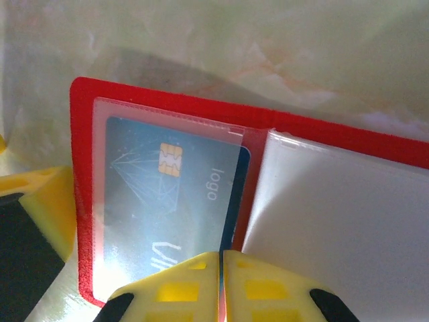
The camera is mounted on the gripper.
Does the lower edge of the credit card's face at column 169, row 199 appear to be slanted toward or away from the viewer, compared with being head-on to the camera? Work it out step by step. Normal (right, down, forward): [-0.31, 0.23, -0.92]
Result: Away.
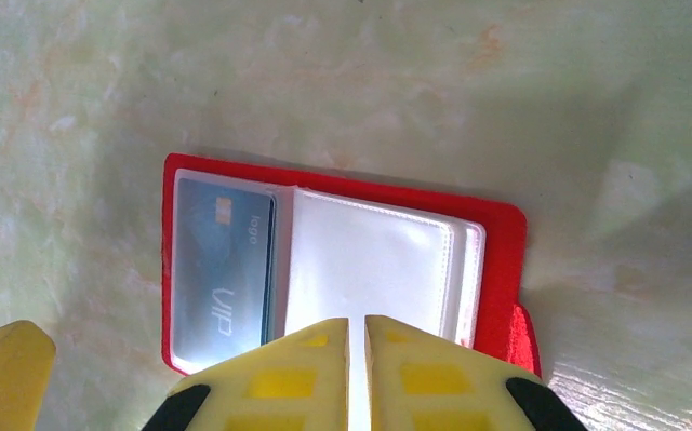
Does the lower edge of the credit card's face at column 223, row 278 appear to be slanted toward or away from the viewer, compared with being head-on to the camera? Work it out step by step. Normal (right, down, forward): [-0.49, 0.15, -0.86]
Result: Away.
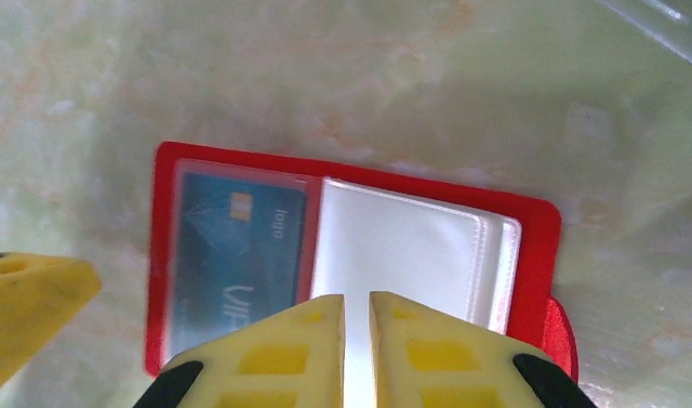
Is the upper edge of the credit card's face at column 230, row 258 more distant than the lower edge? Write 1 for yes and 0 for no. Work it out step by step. Normal (right, down, forward): [-0.20, 0.20, -0.96]
Result: 0
